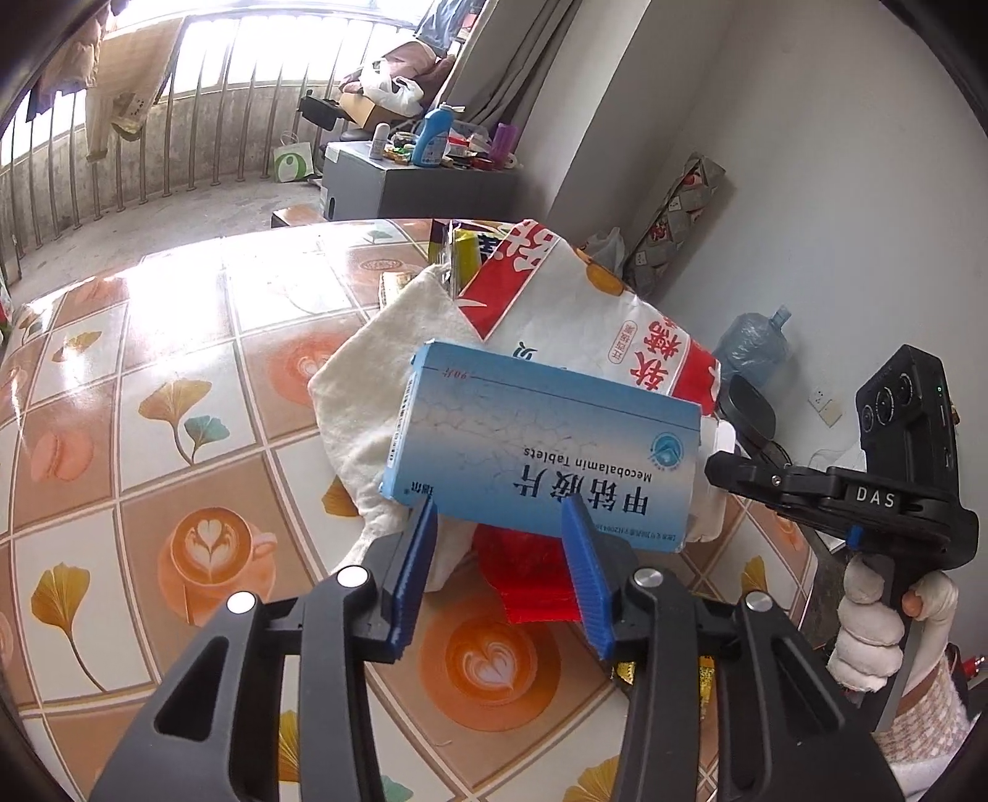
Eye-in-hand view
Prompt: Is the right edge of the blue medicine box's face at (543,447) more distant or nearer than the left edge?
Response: More distant.

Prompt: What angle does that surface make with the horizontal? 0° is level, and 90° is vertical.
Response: 33°.

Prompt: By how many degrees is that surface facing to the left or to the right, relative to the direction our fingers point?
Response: 4° to the right.

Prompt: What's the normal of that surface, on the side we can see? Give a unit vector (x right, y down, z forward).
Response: x=0.07, y=-0.23, z=-0.97

